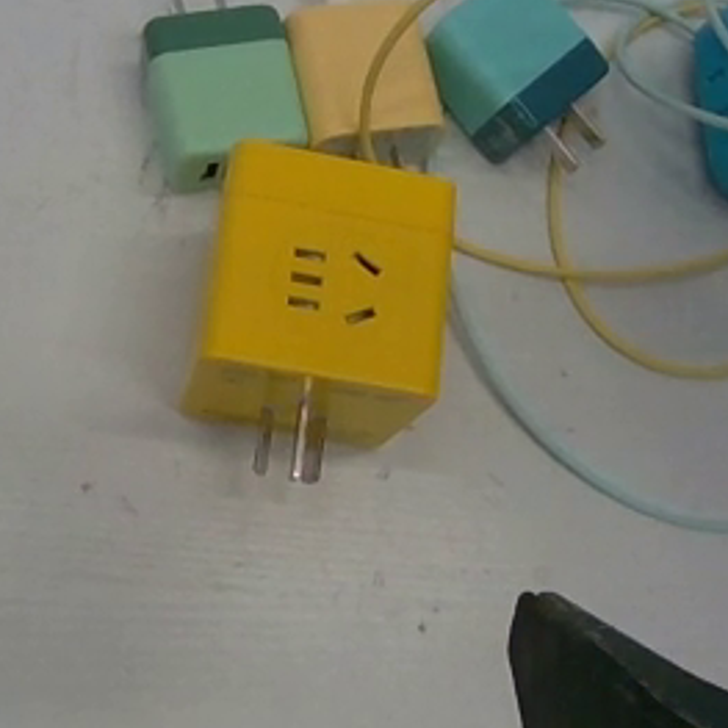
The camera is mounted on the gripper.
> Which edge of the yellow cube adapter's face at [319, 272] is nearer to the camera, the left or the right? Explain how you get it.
Normal (right, down, forward): (0.25, -0.27, -0.93)
Result: left
